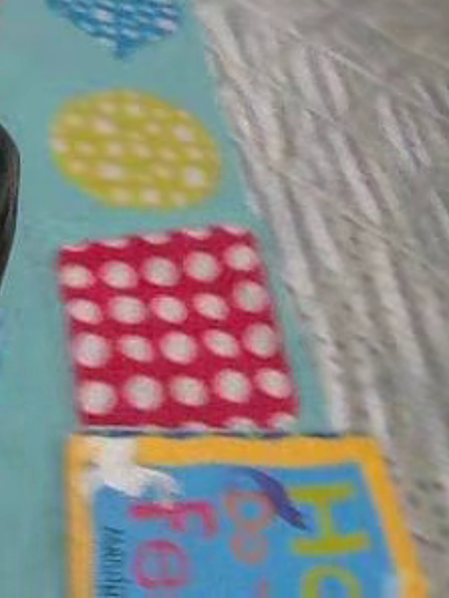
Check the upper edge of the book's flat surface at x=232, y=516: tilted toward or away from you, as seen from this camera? Away.
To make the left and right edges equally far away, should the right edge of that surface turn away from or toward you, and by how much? Turn it toward me by 21 degrees.
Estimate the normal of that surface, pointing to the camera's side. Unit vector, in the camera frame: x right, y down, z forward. x=0.32, y=-0.61, z=-0.72
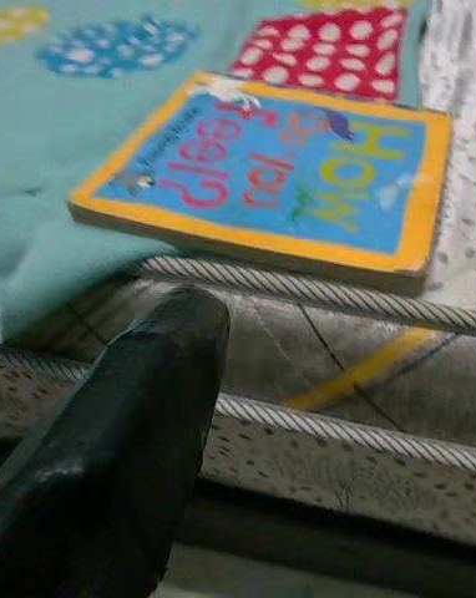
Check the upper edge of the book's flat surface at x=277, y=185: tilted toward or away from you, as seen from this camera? Away.
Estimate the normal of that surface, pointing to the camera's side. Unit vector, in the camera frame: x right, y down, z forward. x=-0.08, y=-0.67, z=-0.74
